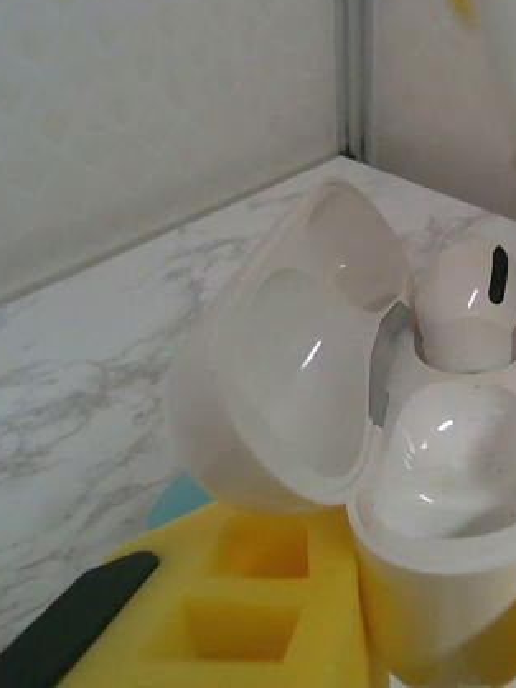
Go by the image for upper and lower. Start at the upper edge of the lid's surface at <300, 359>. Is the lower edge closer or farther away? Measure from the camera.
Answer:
Closer
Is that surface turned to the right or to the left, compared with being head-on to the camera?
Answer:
Right
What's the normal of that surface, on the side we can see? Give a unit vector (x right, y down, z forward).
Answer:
(0.59, -0.51, -0.63)
